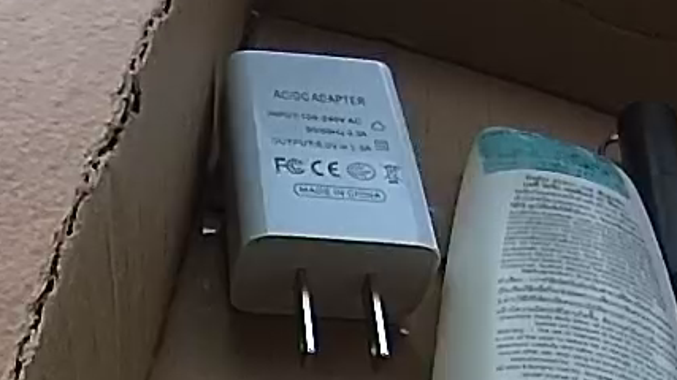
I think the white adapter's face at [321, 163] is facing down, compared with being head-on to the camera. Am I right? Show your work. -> Normal (right, down, forward): x=0.21, y=-0.65, z=-0.73
Result: No
